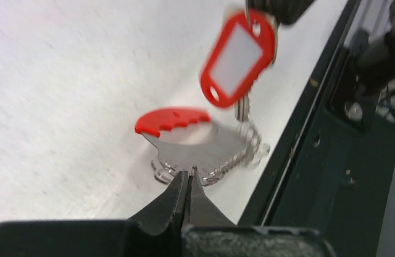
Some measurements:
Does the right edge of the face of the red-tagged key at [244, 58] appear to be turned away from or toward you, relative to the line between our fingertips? Toward me
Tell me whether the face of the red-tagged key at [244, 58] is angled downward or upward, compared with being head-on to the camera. Downward
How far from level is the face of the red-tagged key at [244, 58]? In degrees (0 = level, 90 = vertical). 84°
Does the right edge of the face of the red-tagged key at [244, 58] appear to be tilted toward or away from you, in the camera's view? Toward me
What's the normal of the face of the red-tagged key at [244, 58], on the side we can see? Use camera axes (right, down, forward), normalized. [-0.75, 0.40, -0.52]
